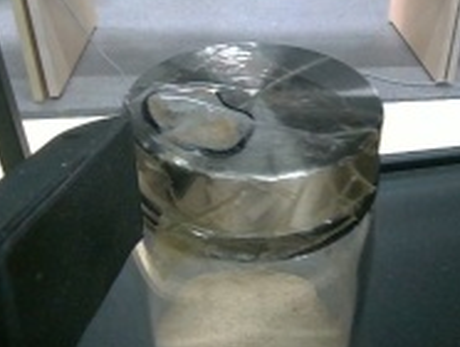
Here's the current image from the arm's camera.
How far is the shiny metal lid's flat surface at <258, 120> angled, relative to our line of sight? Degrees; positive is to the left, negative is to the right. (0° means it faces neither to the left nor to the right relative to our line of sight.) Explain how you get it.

Normal (right, down, forward): x=0.00, y=-0.78, z=-0.63
Result: -4

